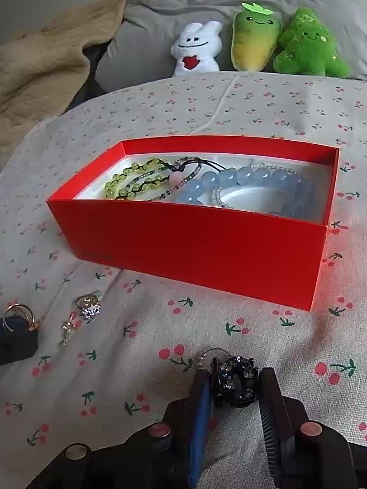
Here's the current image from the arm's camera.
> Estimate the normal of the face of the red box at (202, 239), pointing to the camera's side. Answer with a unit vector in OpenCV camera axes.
[-0.45, 0.63, -0.63]
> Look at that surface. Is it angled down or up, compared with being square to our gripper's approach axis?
down
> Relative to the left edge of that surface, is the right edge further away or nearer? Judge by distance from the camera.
nearer
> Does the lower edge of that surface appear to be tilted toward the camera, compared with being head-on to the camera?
no
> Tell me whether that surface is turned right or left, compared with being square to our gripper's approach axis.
left
